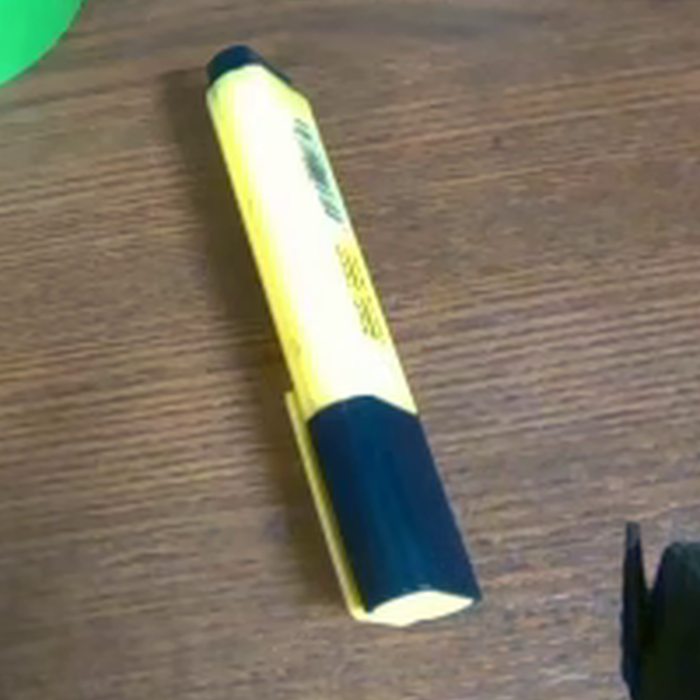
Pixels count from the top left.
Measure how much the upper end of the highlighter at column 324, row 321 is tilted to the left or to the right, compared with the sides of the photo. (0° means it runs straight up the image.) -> left by 17 deg
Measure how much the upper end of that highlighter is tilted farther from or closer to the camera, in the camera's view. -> farther by 29 deg
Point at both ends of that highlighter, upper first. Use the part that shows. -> column 241, row 44 and column 413, row 623
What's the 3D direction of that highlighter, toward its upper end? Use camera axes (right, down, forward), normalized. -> (-0.25, -0.86, 0.44)
